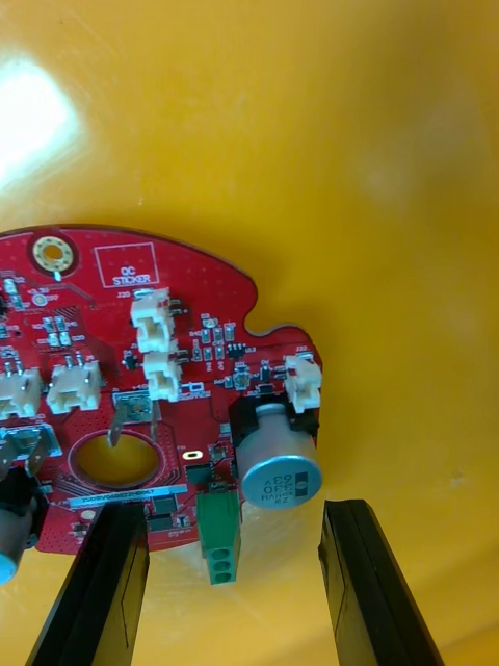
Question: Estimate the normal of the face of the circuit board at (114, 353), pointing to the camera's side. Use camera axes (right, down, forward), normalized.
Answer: [0.14, 0.52, -0.84]

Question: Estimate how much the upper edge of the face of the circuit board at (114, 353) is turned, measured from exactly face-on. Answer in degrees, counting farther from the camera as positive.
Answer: -35

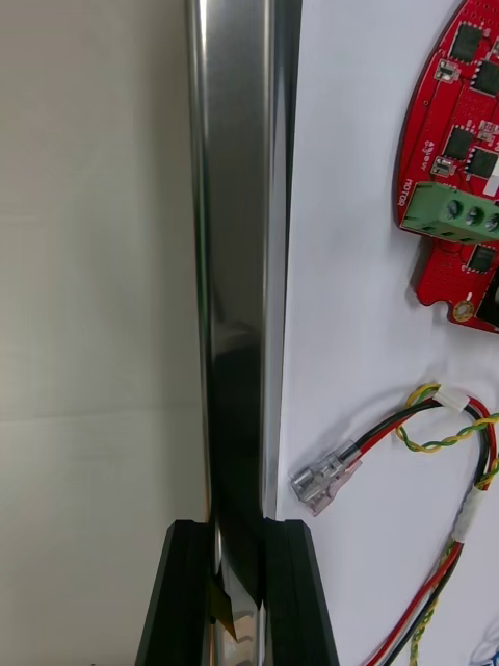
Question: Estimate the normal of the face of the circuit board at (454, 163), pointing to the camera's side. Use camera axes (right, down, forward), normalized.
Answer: [0.09, 0.37, -0.93]

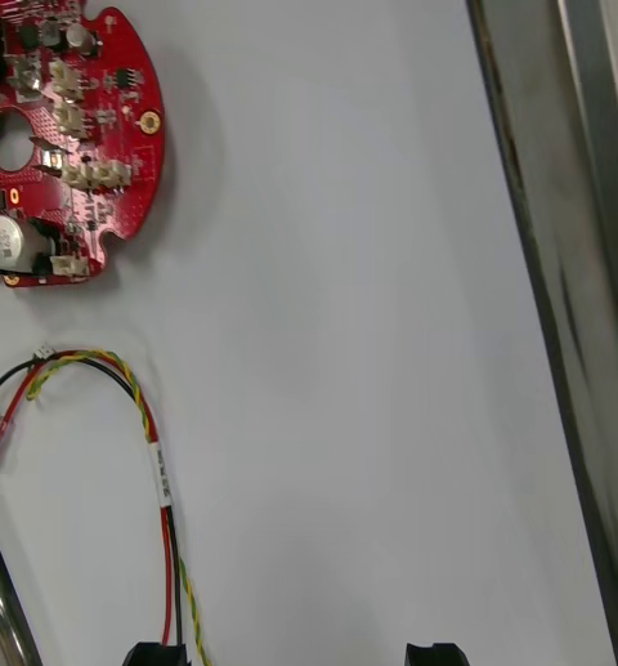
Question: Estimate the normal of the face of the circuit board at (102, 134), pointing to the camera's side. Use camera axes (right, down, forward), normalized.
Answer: [-0.18, 0.02, -0.98]

